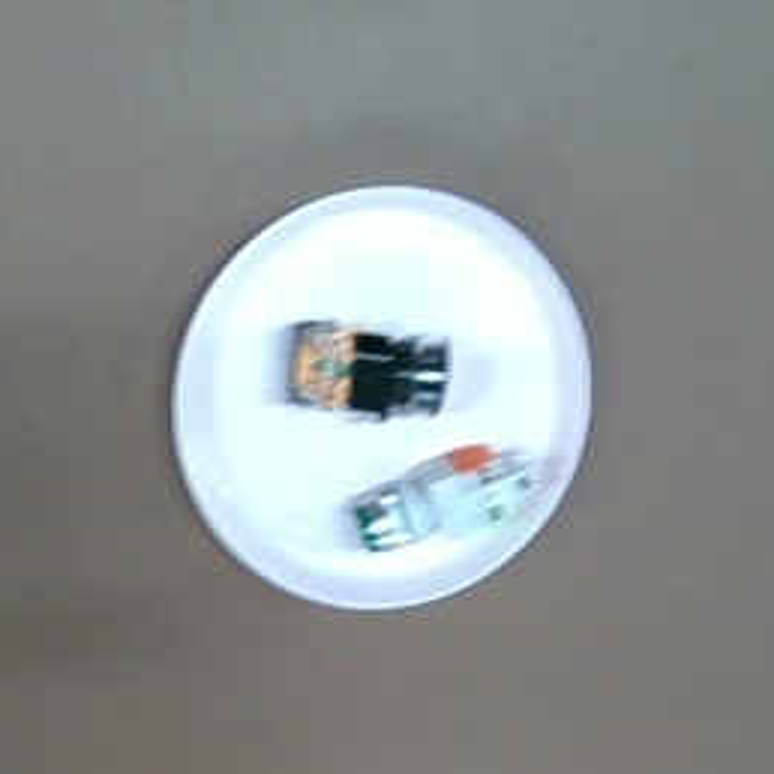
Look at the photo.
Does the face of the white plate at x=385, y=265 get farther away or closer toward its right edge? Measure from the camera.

Farther away

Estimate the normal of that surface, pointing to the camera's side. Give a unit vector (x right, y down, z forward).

(0.15, 0.17, -0.97)

